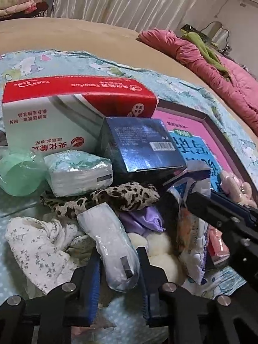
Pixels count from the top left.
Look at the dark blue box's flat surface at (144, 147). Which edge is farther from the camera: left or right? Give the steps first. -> Normal (right, down, forward): x=0.34, y=-0.54, z=-0.77
Result: the right edge
